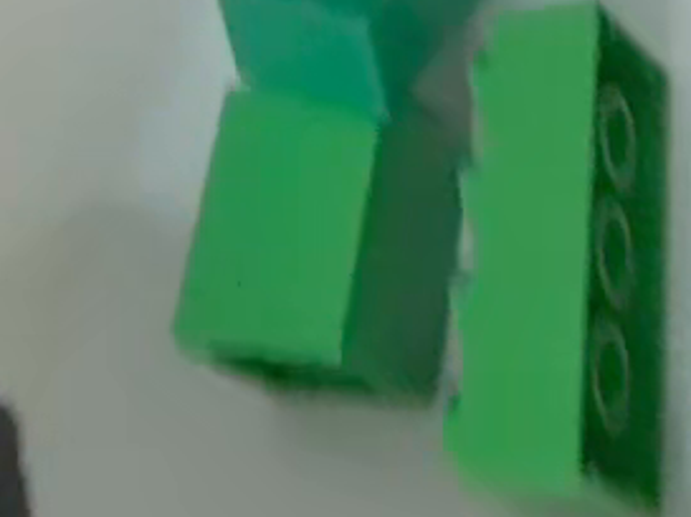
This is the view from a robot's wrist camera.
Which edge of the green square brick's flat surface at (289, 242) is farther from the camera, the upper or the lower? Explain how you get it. Normal (right, down, forward): x=-0.50, y=-0.27, z=-0.82
Result: The upper edge
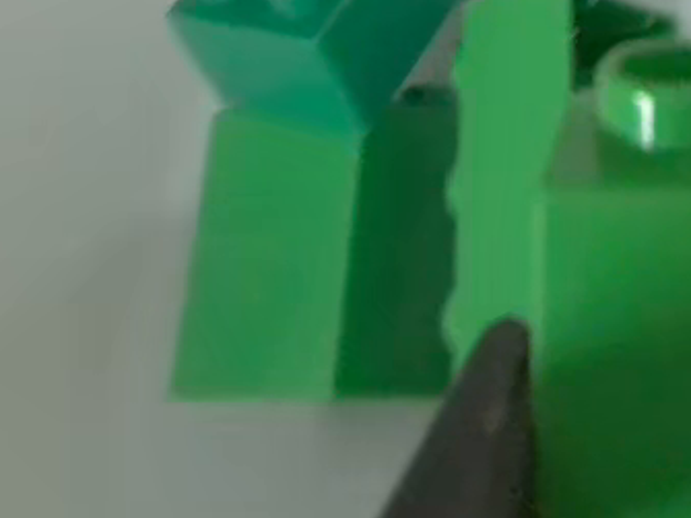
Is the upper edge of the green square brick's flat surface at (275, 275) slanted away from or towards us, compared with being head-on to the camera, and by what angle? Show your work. Normal (right, down, forward): x=-0.65, y=-0.09, z=-0.75
Result: 7° away from us
